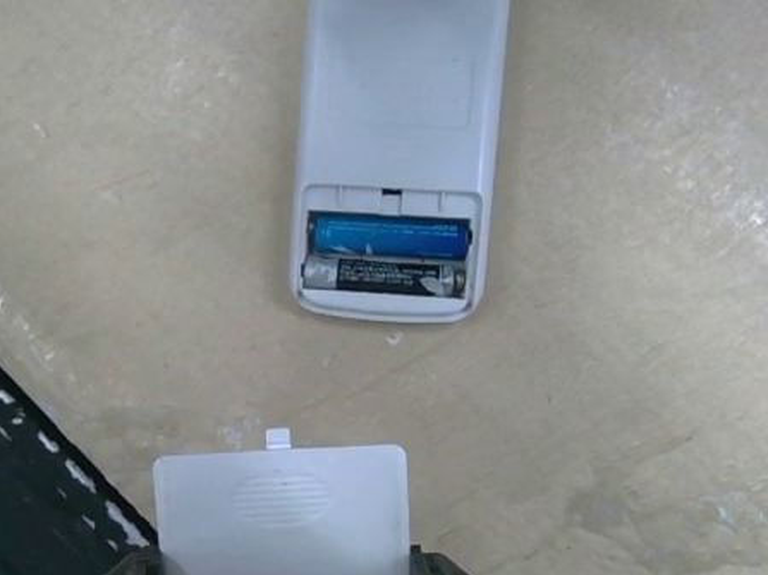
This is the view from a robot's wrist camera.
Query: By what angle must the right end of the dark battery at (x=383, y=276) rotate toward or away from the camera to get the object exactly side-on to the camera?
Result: turn it 5° away from the camera
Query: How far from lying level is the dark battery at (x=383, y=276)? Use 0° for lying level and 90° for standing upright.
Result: 5°
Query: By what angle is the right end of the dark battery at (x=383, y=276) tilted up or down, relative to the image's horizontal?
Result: 3° down
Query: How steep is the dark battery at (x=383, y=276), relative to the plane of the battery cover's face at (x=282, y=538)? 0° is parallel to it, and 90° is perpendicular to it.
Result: 11°
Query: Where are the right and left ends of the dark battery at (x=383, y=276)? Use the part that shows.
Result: (x=465, y=281) and (x=302, y=271)
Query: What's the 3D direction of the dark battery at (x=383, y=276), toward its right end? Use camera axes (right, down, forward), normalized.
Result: x=0.99, y=0.07, z=-0.09
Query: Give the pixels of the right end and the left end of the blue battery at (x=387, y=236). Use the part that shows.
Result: (x=469, y=241) and (x=307, y=232)
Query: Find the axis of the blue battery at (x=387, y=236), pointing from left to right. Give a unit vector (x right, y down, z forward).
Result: x=1.00, y=0.07, z=-0.06
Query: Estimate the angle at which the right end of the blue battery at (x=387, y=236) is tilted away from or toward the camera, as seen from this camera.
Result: 3° toward
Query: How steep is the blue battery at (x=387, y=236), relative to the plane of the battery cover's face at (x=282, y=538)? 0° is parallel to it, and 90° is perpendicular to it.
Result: 9°
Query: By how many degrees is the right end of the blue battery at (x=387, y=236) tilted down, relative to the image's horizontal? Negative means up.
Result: 3
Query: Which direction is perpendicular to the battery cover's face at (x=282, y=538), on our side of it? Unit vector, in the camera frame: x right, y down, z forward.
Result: x=0.10, y=-0.06, z=-0.99
